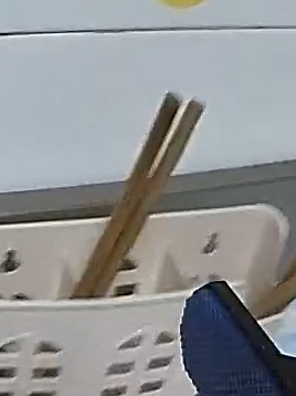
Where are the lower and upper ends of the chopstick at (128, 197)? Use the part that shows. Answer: (77, 298) and (175, 94)
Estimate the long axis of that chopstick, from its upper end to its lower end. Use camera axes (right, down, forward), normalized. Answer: x=-0.40, y=0.82, z=0.41
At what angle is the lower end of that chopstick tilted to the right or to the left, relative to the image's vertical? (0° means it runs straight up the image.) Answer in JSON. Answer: {"direction": "left", "degrees": 26}
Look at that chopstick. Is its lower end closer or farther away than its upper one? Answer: Farther away.
